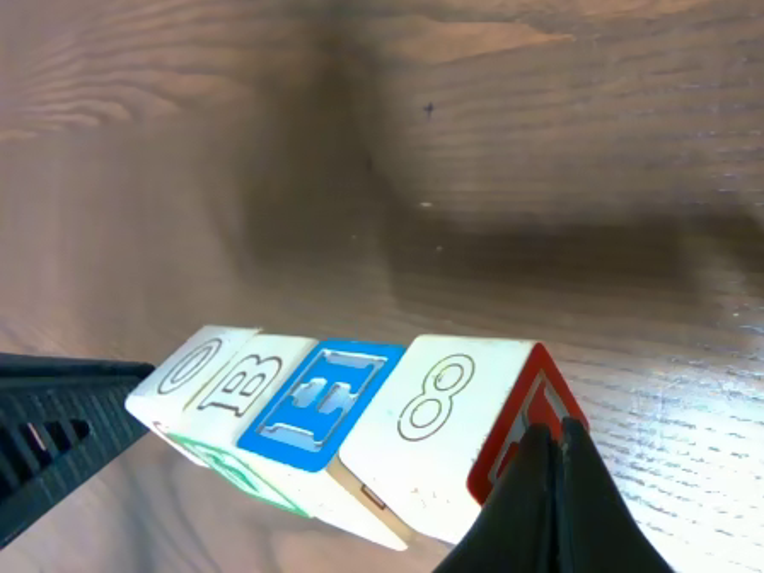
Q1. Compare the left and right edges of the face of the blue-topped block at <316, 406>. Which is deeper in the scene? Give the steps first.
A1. Normal (right, down, forward): x=-0.54, y=-0.69, z=-0.49
Result: Left.

